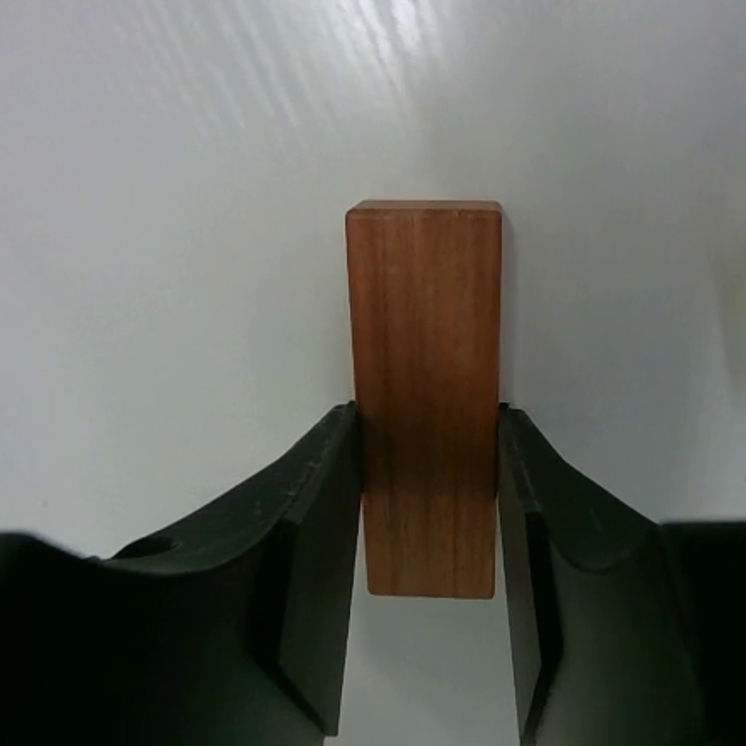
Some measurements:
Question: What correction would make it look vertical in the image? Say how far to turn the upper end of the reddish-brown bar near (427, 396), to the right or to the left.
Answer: Turn it right by 2°

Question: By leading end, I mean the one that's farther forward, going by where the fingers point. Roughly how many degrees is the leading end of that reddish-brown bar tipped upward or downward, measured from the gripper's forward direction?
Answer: Up by 60°

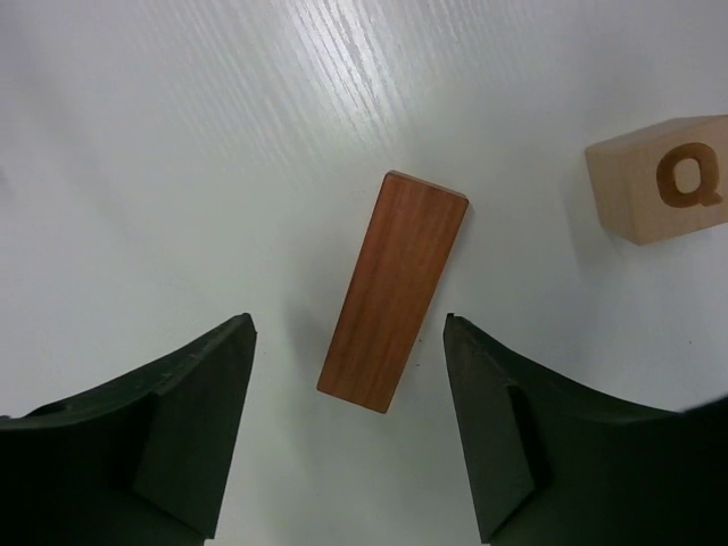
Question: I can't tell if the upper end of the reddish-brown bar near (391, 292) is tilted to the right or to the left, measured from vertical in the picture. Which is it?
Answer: Right

